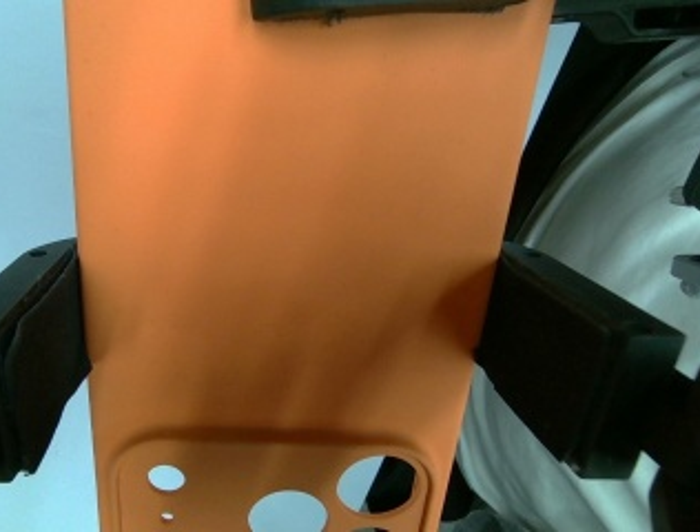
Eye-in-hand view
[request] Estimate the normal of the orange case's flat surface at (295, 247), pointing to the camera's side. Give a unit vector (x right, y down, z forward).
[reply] x=0.19, y=0.31, z=-0.93
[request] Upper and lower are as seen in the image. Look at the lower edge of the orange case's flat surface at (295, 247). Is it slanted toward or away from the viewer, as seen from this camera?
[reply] away
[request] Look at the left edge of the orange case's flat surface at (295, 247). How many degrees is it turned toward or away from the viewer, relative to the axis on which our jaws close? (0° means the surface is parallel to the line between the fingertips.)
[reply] 0 degrees
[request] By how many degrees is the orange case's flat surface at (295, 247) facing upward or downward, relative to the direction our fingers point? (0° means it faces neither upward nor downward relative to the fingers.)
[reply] 0 degrees
